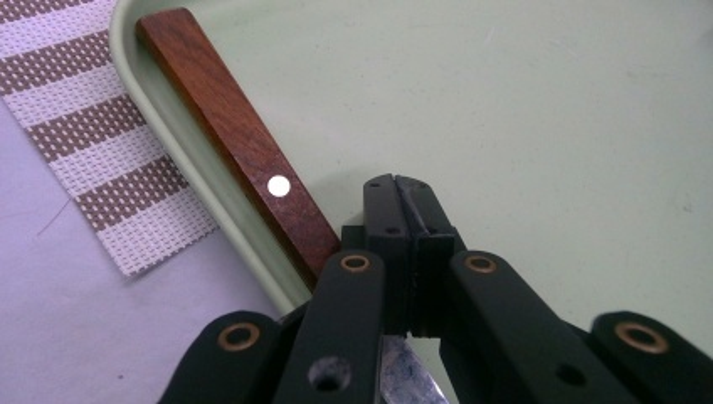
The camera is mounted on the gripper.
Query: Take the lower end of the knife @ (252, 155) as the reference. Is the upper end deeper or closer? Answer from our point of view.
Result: Deeper.
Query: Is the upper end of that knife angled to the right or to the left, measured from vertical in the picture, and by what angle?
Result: 34 degrees to the left.
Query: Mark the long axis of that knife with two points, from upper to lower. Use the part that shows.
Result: (153, 11) and (333, 274)
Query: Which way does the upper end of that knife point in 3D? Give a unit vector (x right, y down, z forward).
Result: [-0.58, -0.81, 0.09]
